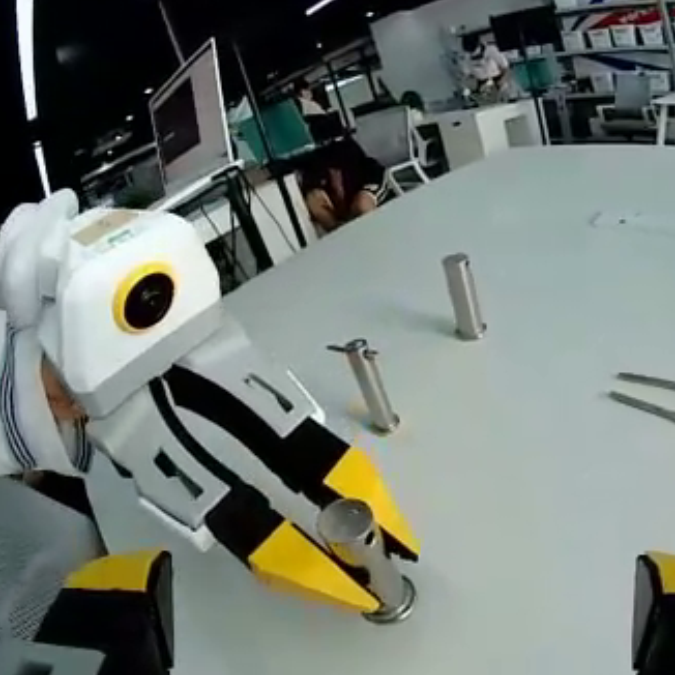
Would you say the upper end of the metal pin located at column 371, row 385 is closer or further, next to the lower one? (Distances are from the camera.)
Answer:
Closer
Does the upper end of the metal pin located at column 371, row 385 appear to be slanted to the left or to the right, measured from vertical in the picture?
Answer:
Left
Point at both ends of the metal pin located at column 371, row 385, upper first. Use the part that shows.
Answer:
column 354, row 336 and column 389, row 432
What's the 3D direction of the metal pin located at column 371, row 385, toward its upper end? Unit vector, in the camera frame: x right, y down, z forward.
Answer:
x=-0.32, y=-0.83, z=-0.45
